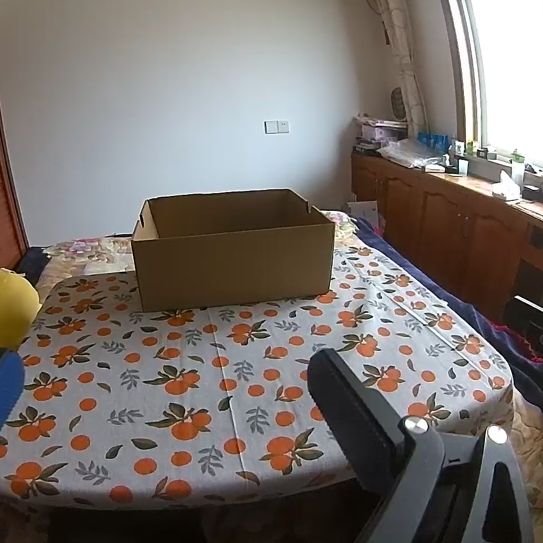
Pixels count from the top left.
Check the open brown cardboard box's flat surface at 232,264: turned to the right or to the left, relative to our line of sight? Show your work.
Normal (right, down, forward): x=0.25, y=0.49, z=-0.84
Result: right

